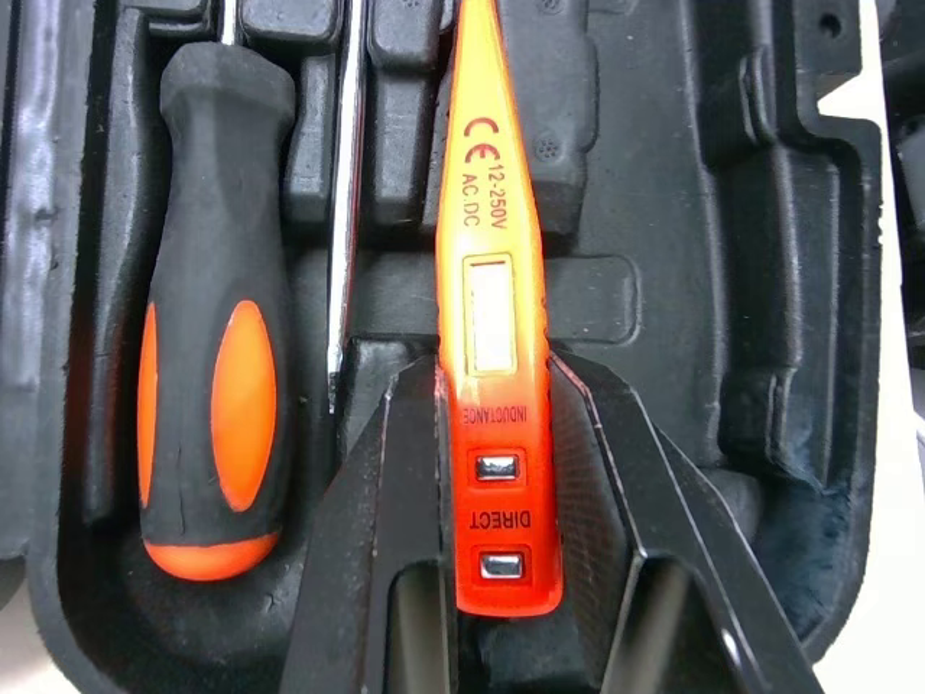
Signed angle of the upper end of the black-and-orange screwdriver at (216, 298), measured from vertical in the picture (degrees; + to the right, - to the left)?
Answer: 3
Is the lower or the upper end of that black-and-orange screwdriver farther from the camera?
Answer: upper
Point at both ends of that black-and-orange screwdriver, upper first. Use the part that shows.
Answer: (235, 1) and (201, 580)
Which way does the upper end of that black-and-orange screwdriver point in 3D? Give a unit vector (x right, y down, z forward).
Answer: [0.01, -0.99, 0.12]
